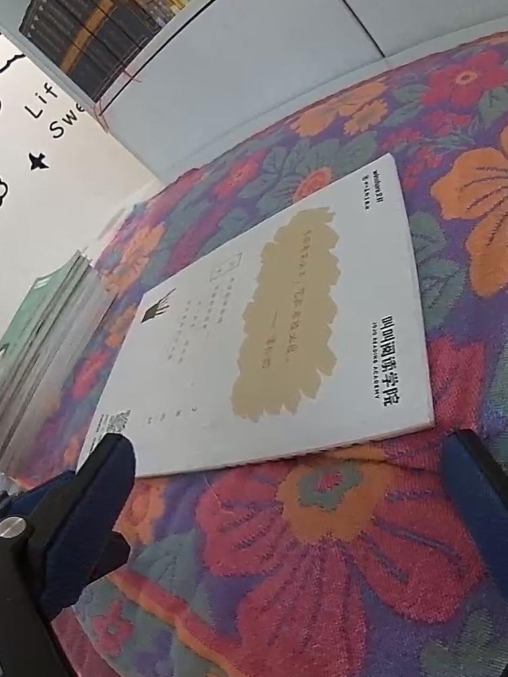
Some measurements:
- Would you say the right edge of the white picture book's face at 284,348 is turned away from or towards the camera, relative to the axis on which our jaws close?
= Towards.
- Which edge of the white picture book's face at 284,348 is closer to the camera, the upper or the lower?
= Lower.
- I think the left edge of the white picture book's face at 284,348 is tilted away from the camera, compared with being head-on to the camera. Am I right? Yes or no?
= Yes.
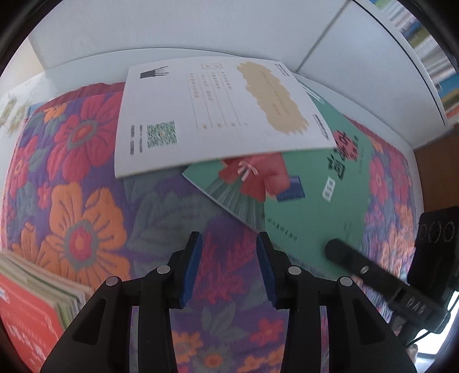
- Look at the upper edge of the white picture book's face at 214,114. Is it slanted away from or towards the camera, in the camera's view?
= Away.
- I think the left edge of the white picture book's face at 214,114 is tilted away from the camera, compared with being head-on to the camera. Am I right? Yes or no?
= No.
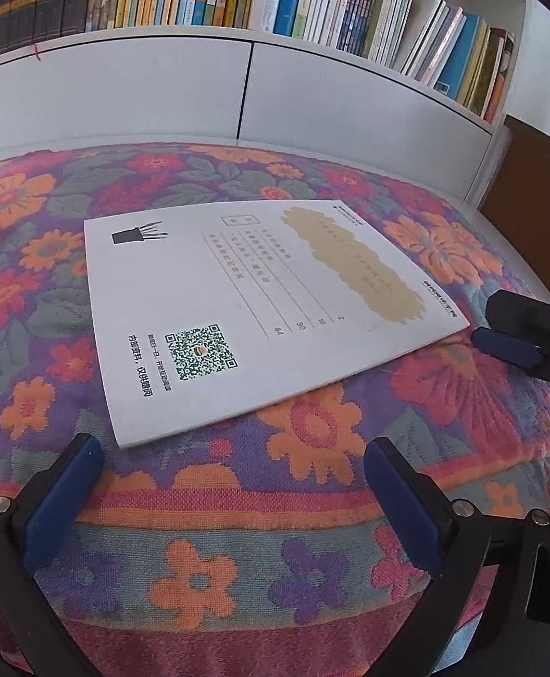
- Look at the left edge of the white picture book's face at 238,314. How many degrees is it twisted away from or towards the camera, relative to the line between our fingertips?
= 6° towards.
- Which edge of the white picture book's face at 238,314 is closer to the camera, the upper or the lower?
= Lower.
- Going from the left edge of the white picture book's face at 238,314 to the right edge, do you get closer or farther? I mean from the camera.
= Farther.
